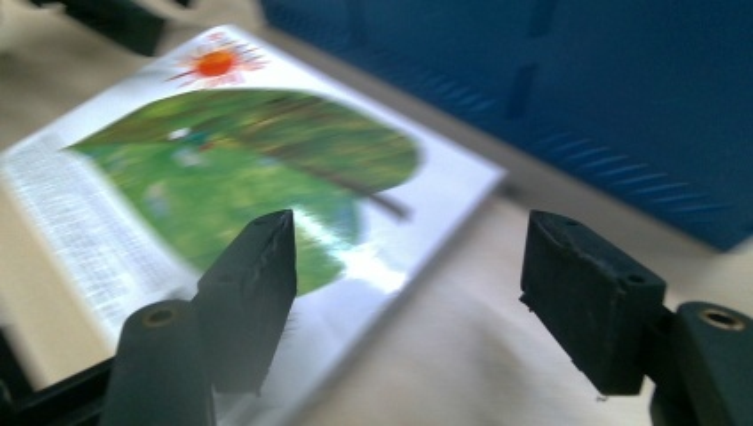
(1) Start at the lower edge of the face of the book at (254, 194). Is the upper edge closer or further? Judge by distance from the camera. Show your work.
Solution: Normal (right, down, forward): (-0.14, -0.48, -0.86)
Result: further
